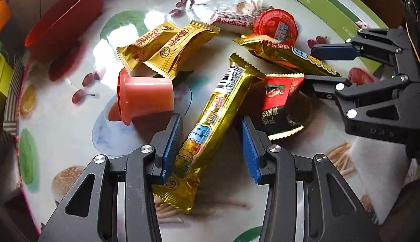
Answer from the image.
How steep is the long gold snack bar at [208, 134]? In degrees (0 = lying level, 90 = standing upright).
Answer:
5 degrees
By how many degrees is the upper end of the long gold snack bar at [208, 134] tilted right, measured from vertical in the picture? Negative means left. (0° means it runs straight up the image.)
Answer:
28
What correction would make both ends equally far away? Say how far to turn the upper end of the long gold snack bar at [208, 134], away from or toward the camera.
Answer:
Turn it toward the camera by 7 degrees
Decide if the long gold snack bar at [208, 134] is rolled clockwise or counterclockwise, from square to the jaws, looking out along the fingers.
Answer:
Clockwise
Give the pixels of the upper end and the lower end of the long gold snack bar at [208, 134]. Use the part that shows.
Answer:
[245, 58] and [166, 207]
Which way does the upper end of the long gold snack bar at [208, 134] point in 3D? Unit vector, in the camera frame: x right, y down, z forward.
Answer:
[0.45, -0.88, 0.18]
